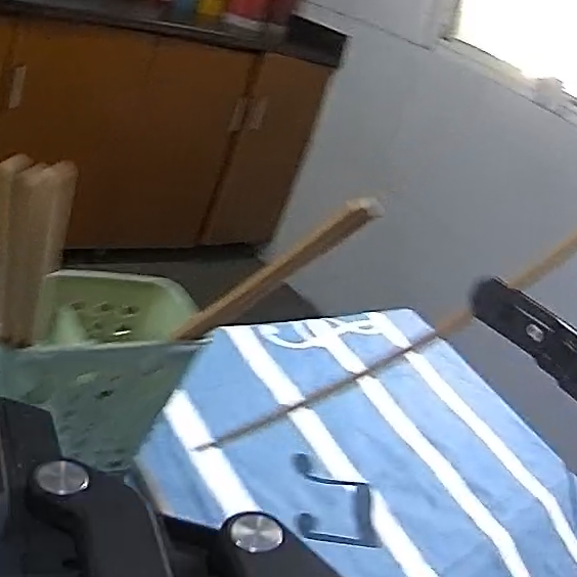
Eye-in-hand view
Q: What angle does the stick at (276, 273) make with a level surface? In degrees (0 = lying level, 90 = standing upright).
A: 59 deg
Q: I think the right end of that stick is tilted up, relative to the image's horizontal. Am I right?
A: yes
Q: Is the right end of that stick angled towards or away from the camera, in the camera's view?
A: towards
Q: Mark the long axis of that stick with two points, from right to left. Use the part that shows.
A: (377, 199) and (170, 342)
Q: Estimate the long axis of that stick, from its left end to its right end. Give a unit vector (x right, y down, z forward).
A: x=0.82, y=-0.52, z=-0.24
